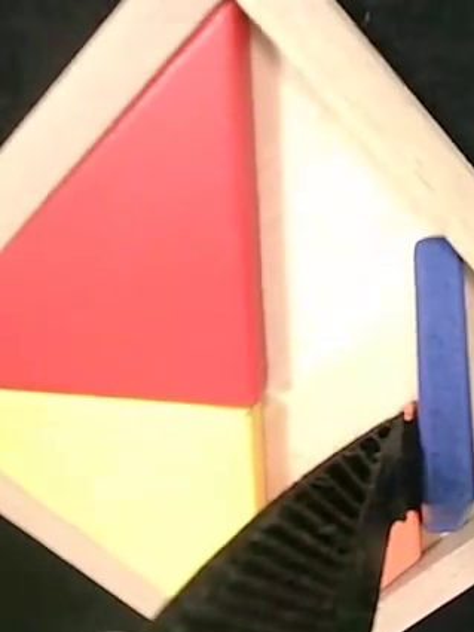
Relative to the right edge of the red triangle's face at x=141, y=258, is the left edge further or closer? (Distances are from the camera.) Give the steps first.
Normal (right, down, forward): [-0.32, 0.36, -0.88]
Result: further
